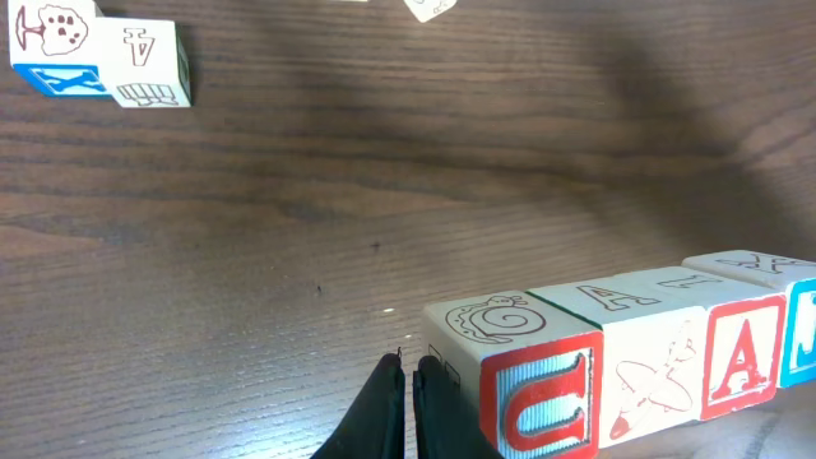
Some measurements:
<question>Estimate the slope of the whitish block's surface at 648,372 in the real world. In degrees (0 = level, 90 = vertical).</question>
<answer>18°</answer>
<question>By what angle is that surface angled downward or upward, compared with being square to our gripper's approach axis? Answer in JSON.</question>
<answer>{"direction": "up", "degrees": 17}</answer>
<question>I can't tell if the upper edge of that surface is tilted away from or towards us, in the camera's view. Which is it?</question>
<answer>towards</answer>
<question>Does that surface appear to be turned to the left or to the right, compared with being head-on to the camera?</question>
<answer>right</answer>
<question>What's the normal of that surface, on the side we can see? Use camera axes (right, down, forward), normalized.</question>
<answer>x=0.35, y=0.15, z=-0.93</answer>
